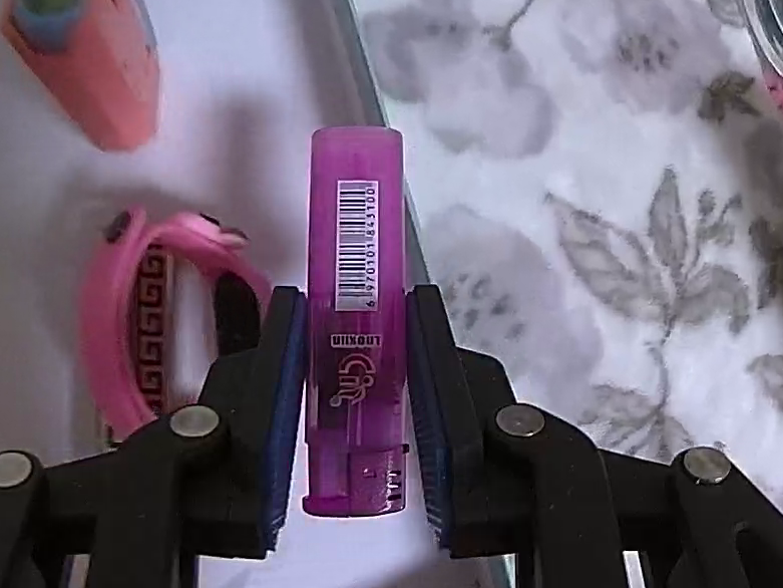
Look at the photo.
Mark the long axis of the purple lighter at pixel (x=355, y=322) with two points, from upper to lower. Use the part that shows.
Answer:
(x=357, y=126) and (x=353, y=516)
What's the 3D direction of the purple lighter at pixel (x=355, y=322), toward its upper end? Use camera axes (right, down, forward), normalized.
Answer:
[0.00, -1.00, 0.05]
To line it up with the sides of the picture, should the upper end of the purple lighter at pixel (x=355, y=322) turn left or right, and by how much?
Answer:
turn it 1° left
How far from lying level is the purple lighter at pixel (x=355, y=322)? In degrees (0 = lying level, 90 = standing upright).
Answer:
2°
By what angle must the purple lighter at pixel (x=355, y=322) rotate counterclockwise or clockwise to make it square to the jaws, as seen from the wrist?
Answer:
turn it 1° counterclockwise
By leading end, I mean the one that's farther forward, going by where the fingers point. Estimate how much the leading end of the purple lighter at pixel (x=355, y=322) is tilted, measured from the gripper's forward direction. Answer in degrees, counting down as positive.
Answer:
-58
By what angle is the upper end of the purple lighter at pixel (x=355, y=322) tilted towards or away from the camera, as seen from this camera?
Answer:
0°
